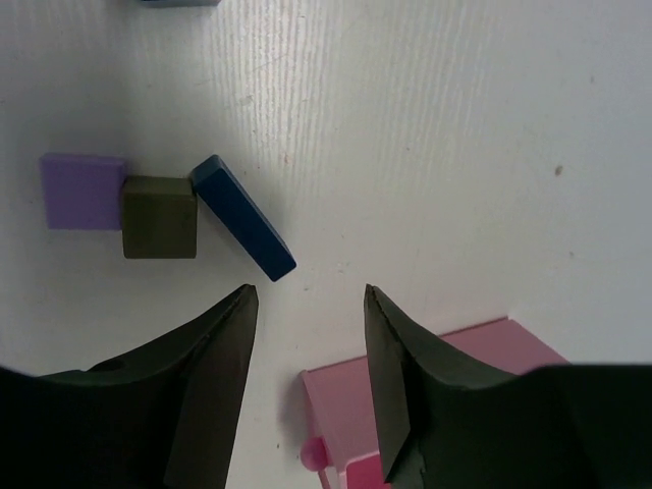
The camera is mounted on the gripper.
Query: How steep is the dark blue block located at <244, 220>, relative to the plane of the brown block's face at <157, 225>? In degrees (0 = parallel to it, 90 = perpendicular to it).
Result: 1 deg
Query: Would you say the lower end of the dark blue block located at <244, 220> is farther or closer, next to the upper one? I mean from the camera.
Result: Farther
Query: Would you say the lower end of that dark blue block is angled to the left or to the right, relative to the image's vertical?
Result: Right
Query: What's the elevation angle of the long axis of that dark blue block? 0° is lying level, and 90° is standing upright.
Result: 1 deg
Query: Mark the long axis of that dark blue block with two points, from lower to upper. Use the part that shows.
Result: <286, 274> and <200, 163>
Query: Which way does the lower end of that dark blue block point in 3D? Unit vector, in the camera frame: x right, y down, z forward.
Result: x=0.49, y=0.73, z=0.49
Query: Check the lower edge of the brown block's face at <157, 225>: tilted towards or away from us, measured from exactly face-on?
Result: Away
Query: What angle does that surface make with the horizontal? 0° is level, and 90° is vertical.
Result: 3 deg
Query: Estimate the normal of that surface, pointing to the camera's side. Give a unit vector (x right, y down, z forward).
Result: x=0.32, y=0.35, z=-0.88
